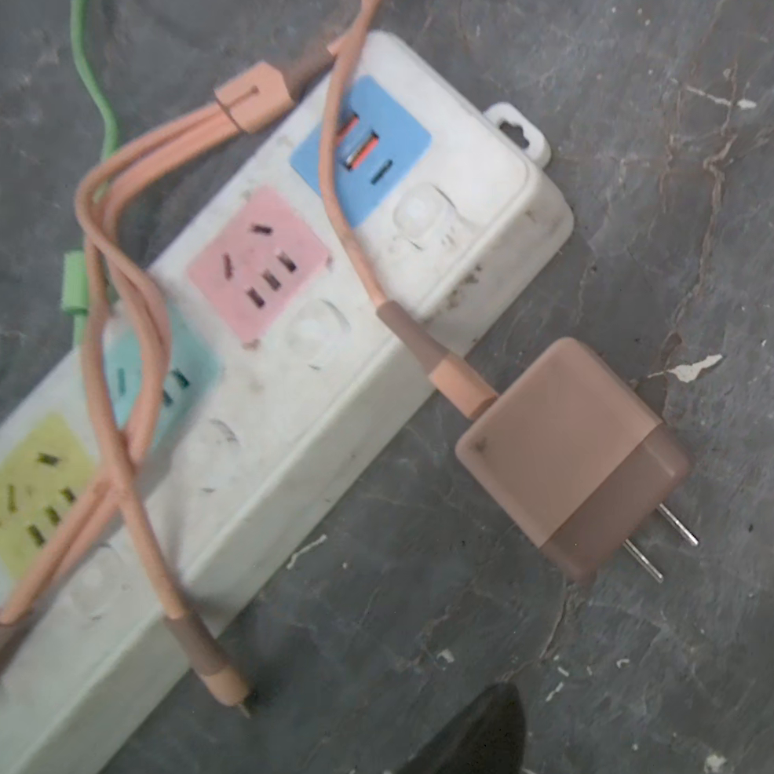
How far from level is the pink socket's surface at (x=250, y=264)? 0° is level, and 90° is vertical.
1°
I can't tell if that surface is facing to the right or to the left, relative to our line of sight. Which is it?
left
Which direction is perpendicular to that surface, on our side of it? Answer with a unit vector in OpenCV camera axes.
[-0.65, -0.19, -0.73]
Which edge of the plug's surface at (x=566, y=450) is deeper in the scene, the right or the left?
left
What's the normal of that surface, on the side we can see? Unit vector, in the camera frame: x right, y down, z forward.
[-0.49, -0.08, -0.87]
